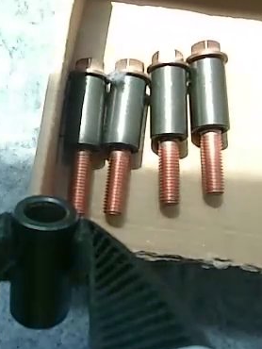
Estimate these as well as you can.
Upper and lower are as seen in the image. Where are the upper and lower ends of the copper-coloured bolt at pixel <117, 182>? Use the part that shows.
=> <121, 149> and <113, 215>
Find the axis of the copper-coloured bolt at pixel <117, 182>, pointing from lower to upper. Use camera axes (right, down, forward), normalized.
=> [0.12, -0.98, 0.16]
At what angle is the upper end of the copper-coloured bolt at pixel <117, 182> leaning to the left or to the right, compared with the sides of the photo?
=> 7° right
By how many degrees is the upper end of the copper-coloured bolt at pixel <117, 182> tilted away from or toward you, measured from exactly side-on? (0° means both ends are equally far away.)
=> 8° away
